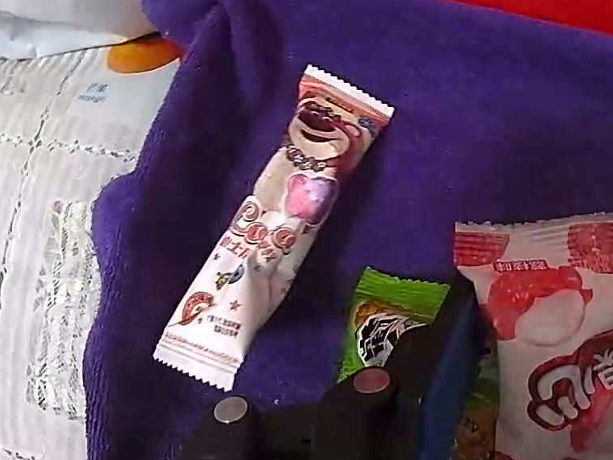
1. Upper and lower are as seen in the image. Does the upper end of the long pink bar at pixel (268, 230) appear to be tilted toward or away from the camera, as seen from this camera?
away
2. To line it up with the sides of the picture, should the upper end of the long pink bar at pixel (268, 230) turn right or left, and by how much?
turn it left by 30 deg
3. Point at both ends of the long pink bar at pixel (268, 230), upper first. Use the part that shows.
(362, 85) and (193, 384)
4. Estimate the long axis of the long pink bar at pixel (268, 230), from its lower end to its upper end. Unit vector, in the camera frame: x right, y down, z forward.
(0.45, -0.78, 0.44)
